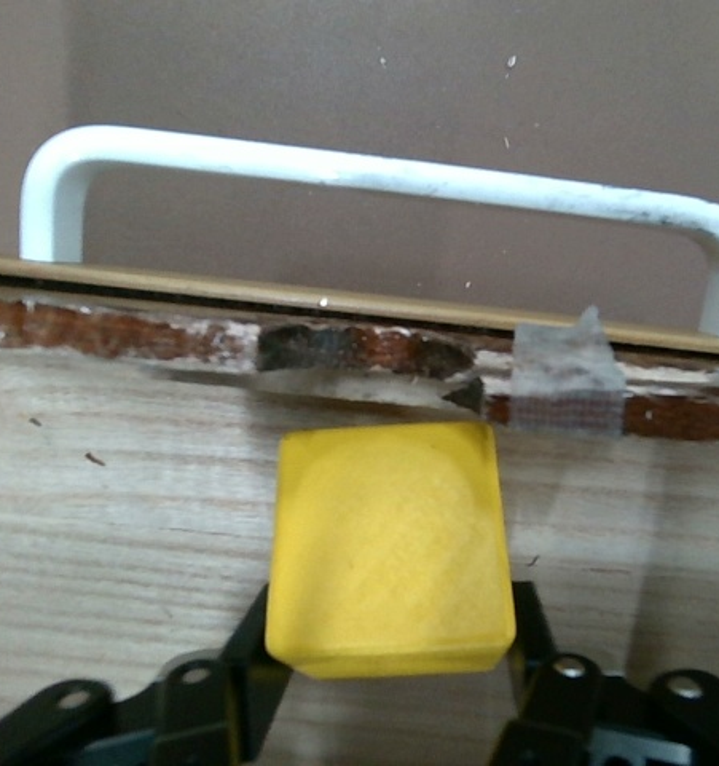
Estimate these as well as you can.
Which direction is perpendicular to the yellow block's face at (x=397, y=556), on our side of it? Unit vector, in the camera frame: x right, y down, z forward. (-0.16, -0.29, -0.94)
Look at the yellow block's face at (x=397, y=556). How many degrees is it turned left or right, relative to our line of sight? left by 6°
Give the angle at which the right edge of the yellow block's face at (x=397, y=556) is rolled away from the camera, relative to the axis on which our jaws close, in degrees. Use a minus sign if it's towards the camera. -3
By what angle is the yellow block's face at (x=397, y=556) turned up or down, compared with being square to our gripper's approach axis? up by 23°
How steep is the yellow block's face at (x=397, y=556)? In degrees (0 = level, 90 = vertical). 32°
